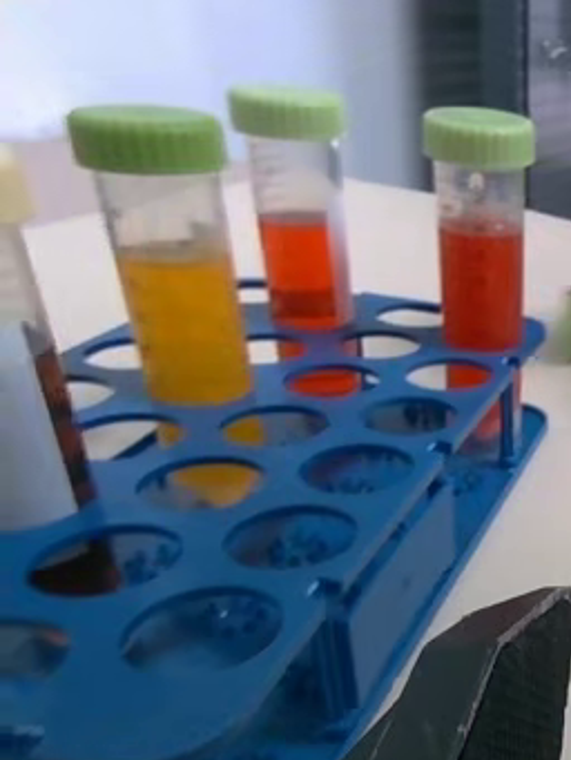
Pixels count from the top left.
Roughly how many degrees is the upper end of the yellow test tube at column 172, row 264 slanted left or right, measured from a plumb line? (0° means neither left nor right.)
left by 1°
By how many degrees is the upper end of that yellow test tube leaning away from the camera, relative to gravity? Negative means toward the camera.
0
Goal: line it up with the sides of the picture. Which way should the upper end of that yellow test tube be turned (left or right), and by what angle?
turn it right by 12°
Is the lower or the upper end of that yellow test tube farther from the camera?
lower
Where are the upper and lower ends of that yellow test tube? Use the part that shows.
column 139, row 105 and column 202, row 407
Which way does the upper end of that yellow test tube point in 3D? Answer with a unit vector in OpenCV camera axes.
x=-0.10, y=-0.92, z=-0.38
